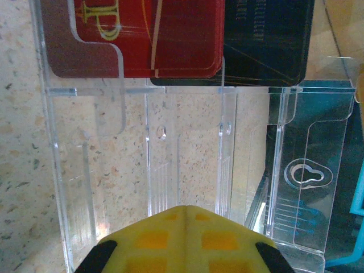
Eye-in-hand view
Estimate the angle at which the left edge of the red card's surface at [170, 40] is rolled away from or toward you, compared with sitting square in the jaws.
away by 3 degrees
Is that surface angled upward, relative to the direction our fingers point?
yes
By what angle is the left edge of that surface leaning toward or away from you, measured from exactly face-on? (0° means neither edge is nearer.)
away by 7 degrees
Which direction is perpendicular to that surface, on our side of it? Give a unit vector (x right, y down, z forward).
(-0.07, 0.23, -0.97)
